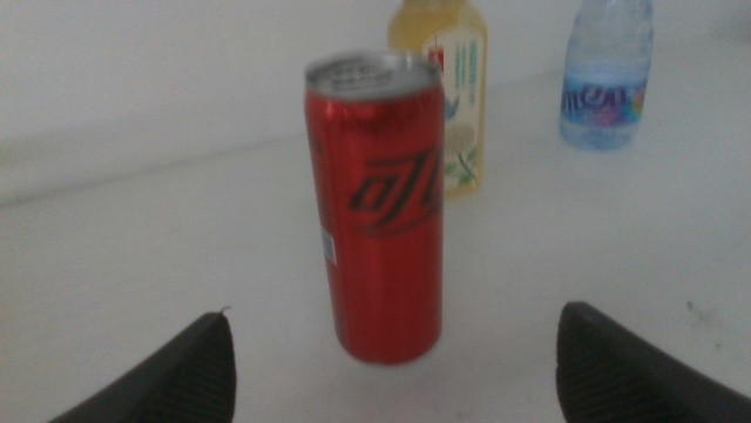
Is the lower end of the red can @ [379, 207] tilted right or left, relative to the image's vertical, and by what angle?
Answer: 5° right
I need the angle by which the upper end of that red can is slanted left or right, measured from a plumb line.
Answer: 0°
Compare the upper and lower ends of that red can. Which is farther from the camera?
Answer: lower
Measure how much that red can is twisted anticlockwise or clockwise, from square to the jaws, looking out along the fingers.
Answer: 2° anticlockwise
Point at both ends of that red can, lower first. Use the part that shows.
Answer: [392, 363] and [367, 52]
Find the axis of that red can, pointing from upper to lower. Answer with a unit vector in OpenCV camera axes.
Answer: [0.07, 0.84, 0.54]
